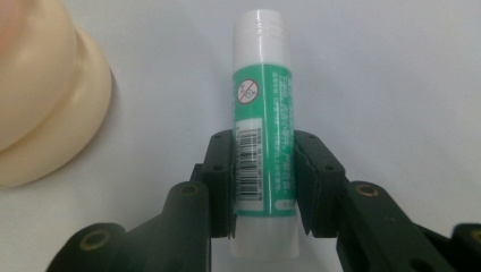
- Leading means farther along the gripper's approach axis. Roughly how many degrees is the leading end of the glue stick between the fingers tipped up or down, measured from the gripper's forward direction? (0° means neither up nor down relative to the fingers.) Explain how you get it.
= Ends: upper (259, 10); lower (264, 260)
Axis, lower to upper (right, down, forward): x=0.00, y=-0.97, z=0.22
Fingers: x=-0.01, y=-0.31, z=0.95
Result: 59 degrees up
